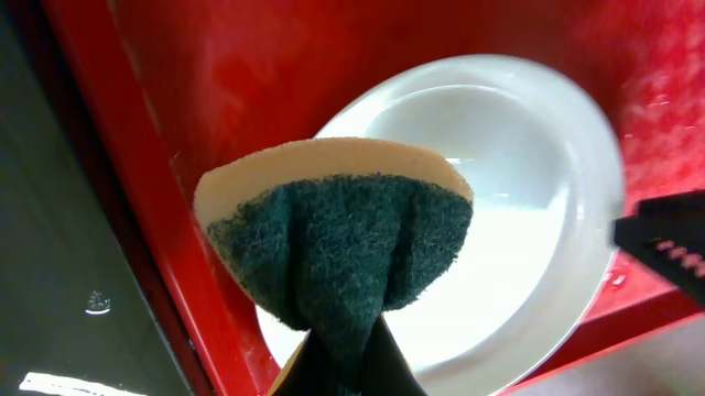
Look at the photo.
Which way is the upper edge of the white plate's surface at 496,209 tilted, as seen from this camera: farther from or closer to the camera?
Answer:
Closer to the camera
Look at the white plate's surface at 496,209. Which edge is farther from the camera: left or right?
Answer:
The right edge
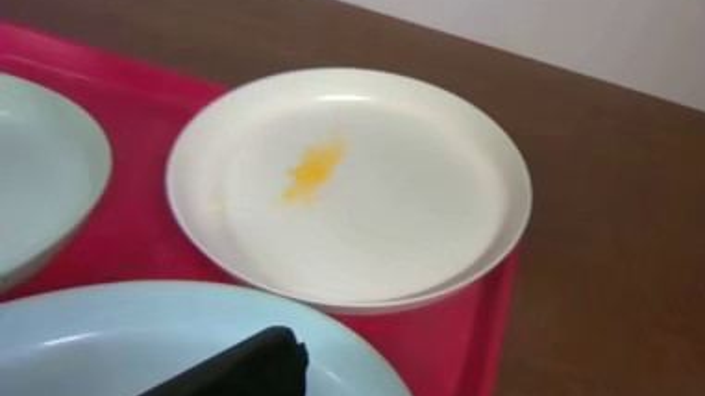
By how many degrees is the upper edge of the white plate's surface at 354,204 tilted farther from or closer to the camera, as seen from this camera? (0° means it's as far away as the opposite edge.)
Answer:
Farther from the camera by 43°
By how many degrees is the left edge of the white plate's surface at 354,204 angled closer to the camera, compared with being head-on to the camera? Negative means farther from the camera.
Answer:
8
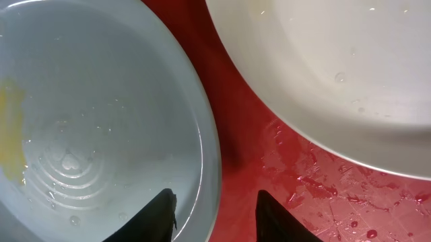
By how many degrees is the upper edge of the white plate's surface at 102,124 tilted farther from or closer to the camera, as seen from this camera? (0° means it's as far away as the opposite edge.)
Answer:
Closer to the camera by 15°
